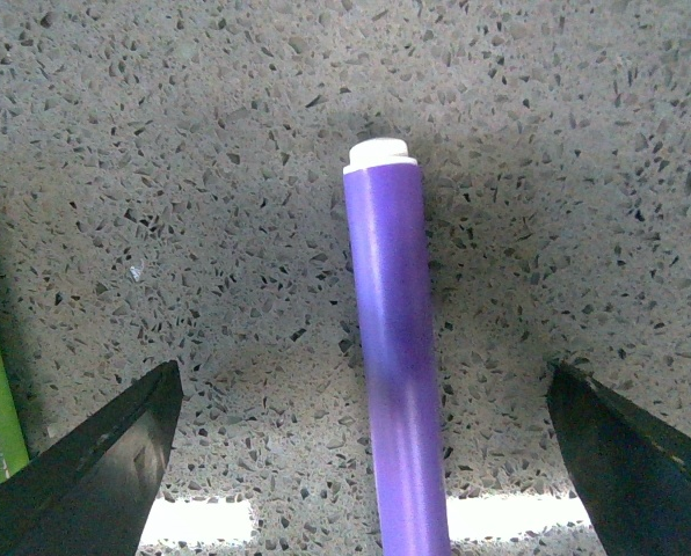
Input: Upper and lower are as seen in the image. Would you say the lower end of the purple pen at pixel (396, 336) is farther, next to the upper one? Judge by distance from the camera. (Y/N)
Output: Y
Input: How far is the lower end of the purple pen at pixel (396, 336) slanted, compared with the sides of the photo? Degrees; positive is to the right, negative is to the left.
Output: 5
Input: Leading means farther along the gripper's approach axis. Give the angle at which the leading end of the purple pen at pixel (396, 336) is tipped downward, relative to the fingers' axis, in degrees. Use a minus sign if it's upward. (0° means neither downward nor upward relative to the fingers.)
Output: -65
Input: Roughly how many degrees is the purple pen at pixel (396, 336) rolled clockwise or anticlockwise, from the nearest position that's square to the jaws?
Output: 8 degrees anticlockwise
